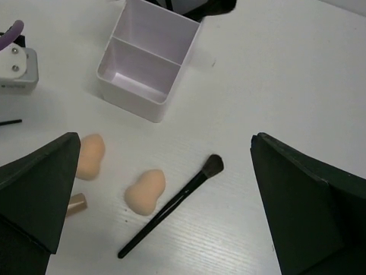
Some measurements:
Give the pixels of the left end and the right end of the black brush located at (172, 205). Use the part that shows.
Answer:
(118, 257) and (220, 157)
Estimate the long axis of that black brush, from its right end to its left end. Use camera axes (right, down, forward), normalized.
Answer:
[-0.72, 0.64, -0.28]
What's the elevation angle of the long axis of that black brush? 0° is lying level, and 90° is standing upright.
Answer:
1 degree.
